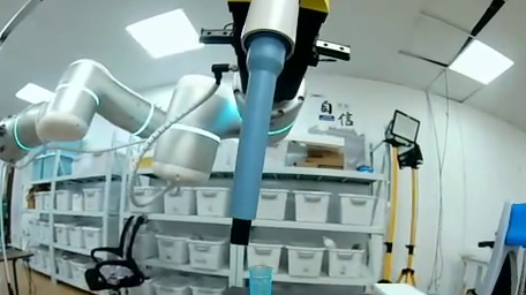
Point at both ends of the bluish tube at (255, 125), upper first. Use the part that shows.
(270, 33) and (241, 219)

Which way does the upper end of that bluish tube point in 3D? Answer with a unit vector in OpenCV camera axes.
[0.13, -0.96, 0.24]

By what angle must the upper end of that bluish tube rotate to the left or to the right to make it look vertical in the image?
Turn it 9° left.

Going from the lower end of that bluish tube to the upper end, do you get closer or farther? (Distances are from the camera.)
Farther.

